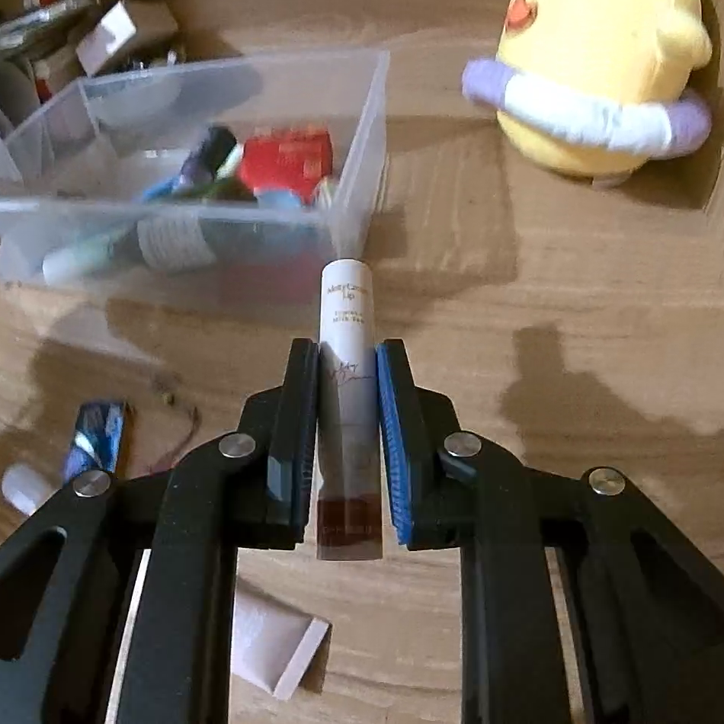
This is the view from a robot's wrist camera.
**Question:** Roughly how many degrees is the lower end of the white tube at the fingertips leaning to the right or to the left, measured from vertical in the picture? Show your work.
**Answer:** Ends: lower (348,559); upper (347,259)
Result: 0°

